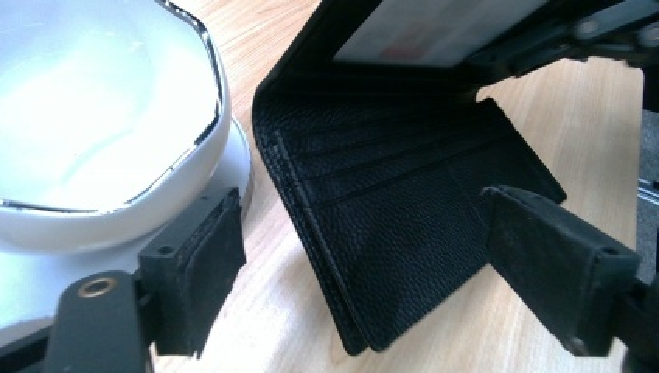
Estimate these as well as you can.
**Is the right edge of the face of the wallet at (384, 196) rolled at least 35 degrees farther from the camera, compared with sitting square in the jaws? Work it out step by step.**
Normal (right, down, forward): (0.43, -0.36, -0.82)
Line between the fingertips: (1.00, 0.00, 0.00)
Result: no

